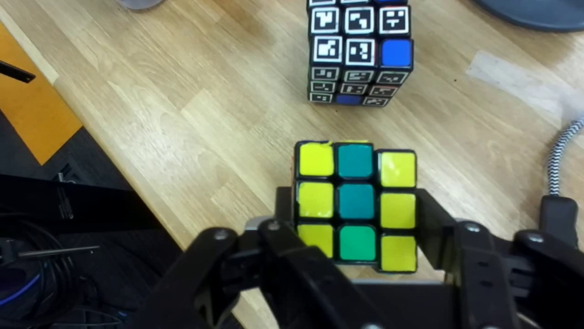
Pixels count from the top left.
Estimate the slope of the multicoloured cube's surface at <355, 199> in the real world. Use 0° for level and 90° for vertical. 10°
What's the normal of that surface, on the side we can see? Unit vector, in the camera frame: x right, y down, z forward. (0.02, -0.18, -0.98)
